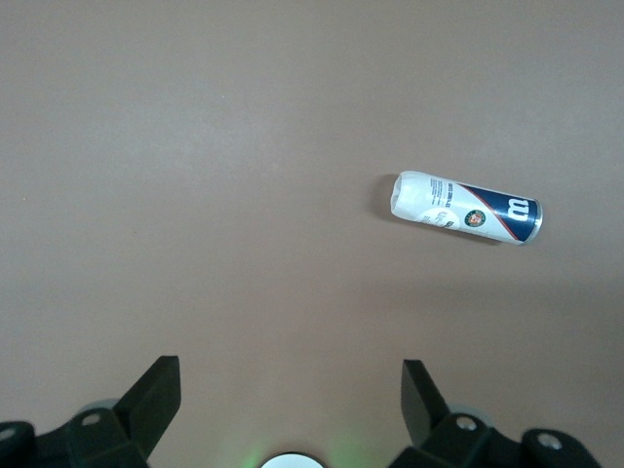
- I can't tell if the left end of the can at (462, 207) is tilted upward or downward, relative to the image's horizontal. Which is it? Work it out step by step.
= Ends: left (393, 190); right (539, 227)
Result: Upward
